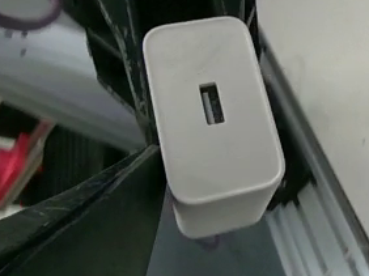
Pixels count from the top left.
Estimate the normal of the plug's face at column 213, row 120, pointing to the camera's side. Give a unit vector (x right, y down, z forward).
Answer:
(-0.04, -0.32, -0.95)
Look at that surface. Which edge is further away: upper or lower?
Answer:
the upper edge
